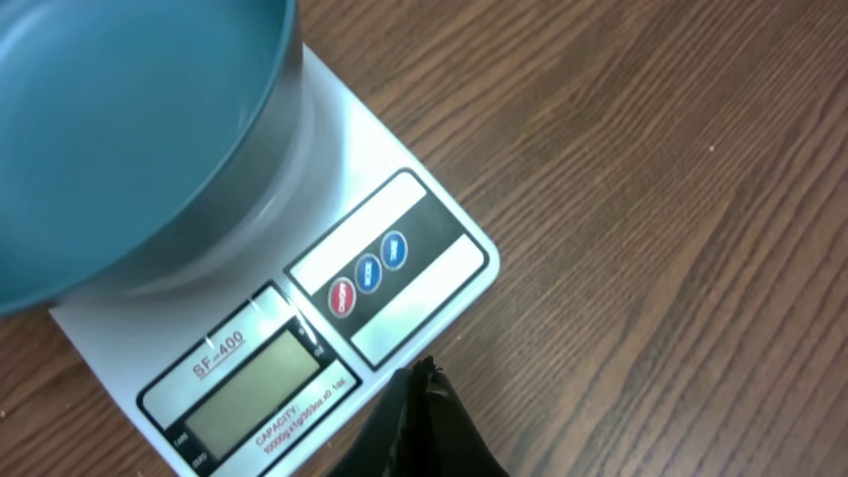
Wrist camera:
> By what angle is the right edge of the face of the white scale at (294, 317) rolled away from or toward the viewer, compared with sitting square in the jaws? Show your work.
Normal (right, down, forward): x=0.10, y=-0.15, z=-0.98
Line between the fingertips: x=1.00, y=0.01, z=0.00
Result: 6 degrees away from the viewer
